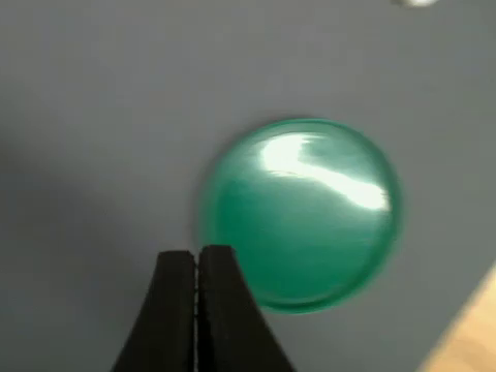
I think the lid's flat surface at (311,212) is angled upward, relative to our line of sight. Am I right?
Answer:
No
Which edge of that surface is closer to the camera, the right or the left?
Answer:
Left
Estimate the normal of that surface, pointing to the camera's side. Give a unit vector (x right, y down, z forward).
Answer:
[0.13, 0.17, -0.98]
